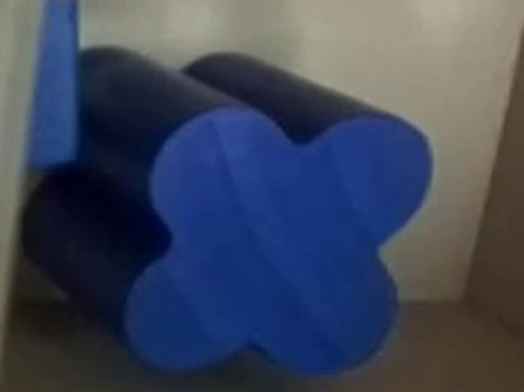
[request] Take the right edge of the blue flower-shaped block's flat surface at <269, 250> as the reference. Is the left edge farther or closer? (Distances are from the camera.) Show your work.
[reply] Normal (right, down, forward): (0.56, 0.24, -0.79)
Result: Closer
